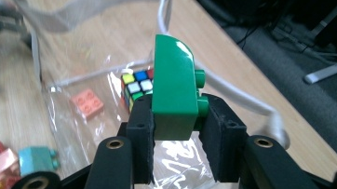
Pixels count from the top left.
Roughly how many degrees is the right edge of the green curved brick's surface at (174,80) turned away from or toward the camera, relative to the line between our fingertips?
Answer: 1° away
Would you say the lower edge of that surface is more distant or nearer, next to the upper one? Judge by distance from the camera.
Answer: Nearer
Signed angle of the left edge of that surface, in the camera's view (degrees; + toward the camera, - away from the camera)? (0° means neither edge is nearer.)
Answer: 5
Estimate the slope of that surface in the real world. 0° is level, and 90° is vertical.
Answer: 10°
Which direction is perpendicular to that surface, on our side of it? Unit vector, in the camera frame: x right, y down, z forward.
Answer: (0.05, -0.52, -0.85)
